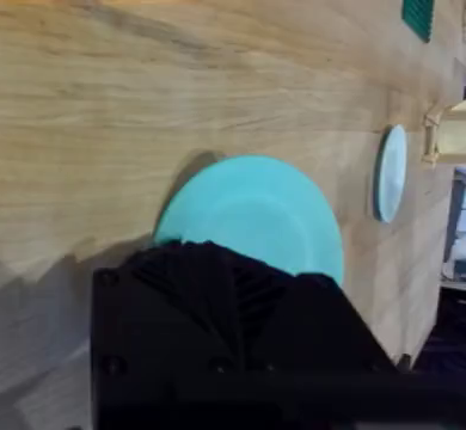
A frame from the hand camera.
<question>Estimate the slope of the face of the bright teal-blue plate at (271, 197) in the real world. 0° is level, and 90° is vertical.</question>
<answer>33 degrees</answer>
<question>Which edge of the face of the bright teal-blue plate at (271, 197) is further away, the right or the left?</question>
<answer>right</answer>
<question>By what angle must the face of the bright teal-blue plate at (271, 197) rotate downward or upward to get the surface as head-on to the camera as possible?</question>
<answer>turn it up by 11 degrees</answer>
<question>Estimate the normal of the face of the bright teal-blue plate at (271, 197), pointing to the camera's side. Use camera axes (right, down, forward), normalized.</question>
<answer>(0.51, 0.20, -0.84)</answer>
